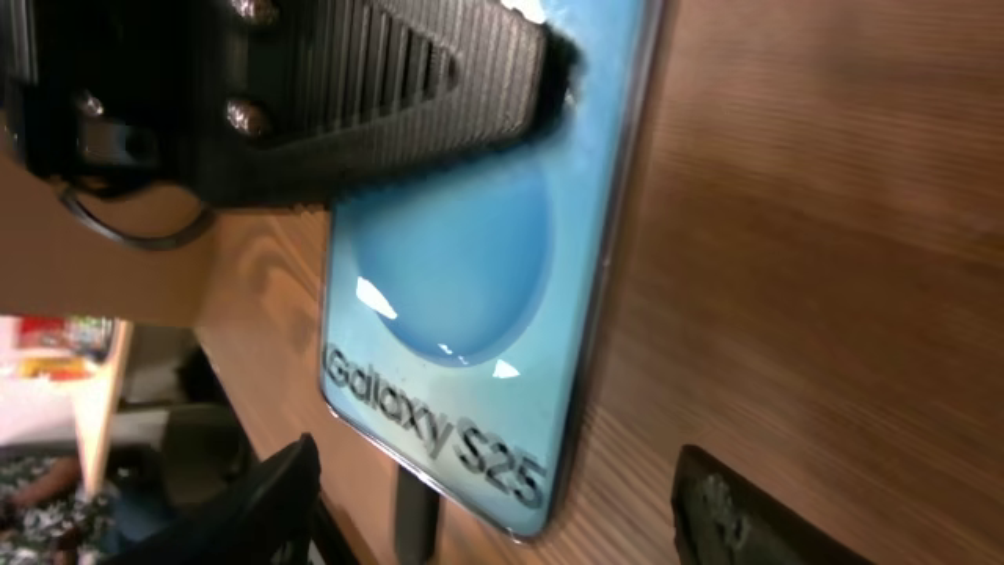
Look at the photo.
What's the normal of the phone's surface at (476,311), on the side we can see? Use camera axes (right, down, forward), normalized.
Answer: (-0.62, 0.13, -0.77)
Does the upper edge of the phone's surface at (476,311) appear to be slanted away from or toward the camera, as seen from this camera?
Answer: toward
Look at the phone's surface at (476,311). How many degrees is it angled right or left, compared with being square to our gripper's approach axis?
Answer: 40° left
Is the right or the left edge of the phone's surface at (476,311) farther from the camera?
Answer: left
